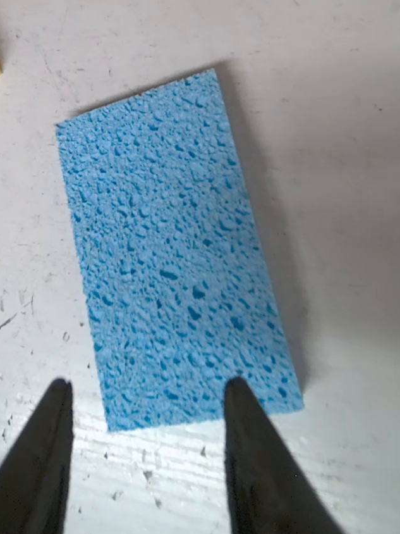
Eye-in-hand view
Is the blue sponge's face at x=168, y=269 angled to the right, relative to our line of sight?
no
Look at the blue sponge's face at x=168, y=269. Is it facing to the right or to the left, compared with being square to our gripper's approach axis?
left
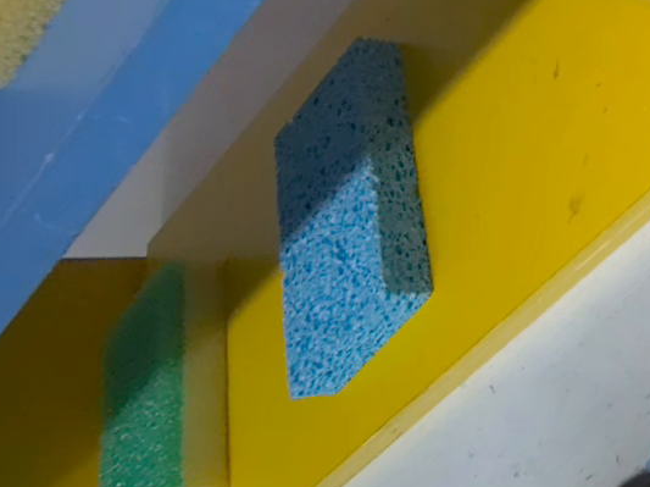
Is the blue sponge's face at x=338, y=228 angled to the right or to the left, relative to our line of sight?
left
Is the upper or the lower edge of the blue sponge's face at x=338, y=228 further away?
upper
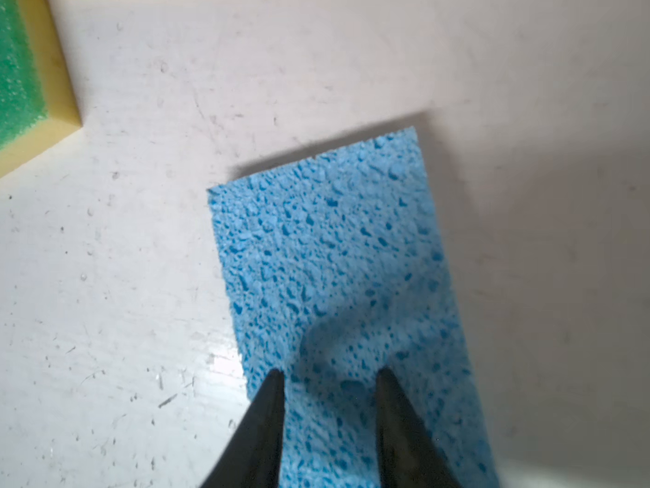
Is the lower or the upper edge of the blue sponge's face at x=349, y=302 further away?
lower
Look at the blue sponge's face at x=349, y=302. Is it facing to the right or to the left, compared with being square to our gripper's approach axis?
left
